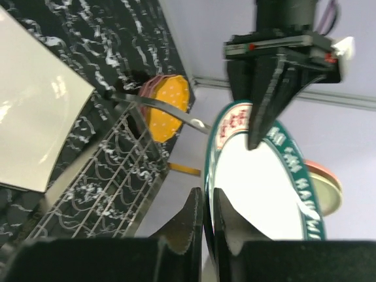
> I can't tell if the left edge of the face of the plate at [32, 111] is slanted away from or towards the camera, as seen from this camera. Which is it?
Towards
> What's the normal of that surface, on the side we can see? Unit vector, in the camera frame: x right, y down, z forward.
x=0.87, y=0.17, z=-0.46
